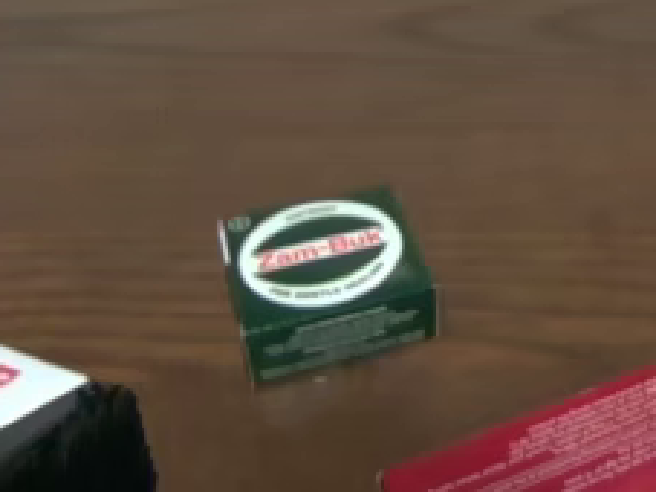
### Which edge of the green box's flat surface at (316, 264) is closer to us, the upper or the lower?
The lower edge

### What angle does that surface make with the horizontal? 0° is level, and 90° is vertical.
3 degrees

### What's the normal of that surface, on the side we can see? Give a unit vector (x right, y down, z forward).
x=-0.09, y=-0.73, z=-0.68

